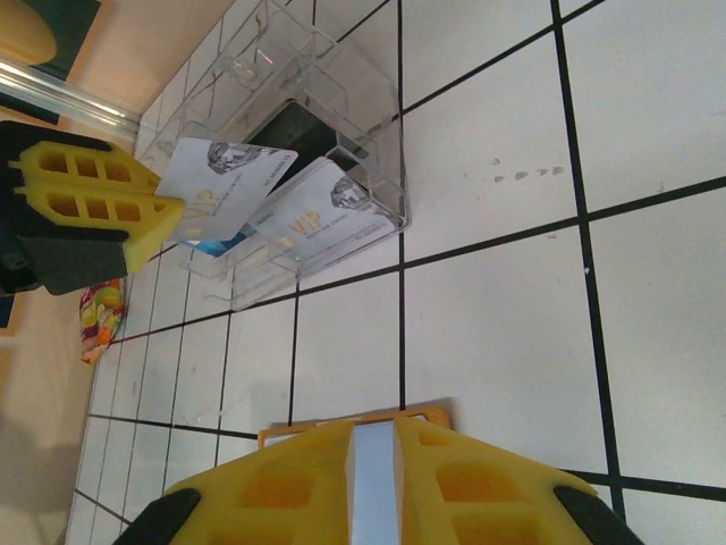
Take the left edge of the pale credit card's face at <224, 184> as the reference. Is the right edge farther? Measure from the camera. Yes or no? Yes.
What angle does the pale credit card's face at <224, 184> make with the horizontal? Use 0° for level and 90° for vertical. 82°.
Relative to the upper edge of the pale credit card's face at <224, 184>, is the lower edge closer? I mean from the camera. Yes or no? No.
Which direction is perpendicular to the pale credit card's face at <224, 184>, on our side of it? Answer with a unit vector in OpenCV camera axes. (0.30, 0.87, -0.39)
